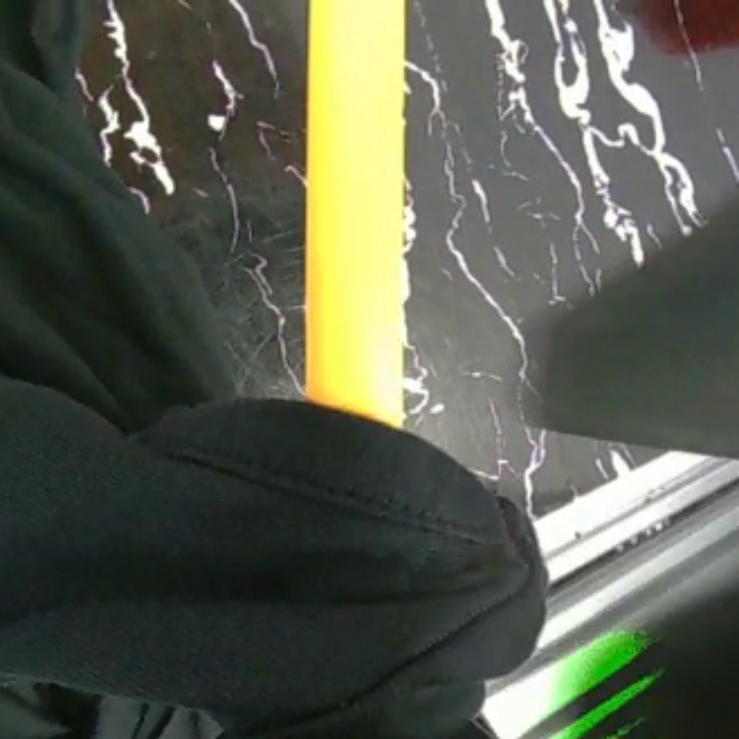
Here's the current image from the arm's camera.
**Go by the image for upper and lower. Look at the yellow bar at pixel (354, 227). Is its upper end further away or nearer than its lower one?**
further away

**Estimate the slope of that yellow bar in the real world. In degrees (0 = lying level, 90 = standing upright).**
6°

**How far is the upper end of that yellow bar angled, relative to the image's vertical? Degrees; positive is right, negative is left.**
0

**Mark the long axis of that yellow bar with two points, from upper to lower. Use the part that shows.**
(353, 0) and (354, 423)

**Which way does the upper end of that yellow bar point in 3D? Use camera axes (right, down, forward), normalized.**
[0.00, -0.99, 0.11]

